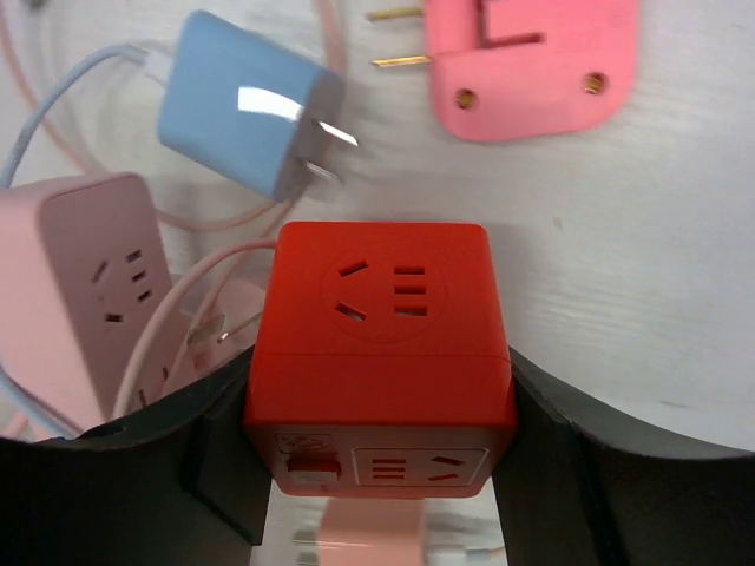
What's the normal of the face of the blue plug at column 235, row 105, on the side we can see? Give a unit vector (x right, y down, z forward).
(-0.16, 0.26, -0.95)
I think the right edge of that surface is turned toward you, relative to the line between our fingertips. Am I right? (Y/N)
Y
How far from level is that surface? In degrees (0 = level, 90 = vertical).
2°
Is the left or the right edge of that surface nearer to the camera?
The right edge
